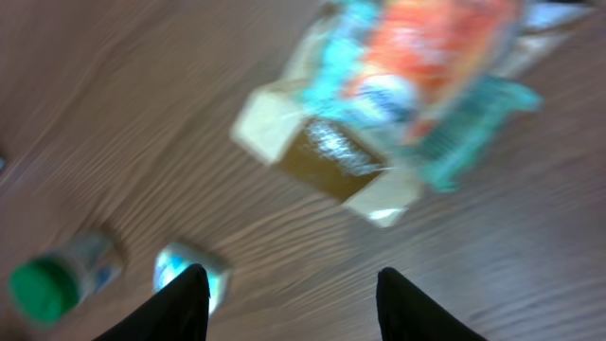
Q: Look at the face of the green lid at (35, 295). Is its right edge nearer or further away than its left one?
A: Nearer
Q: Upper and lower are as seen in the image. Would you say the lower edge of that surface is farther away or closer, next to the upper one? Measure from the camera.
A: Farther away
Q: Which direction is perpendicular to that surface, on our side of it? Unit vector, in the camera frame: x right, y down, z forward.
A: x=-0.25, y=0.25, z=-0.94
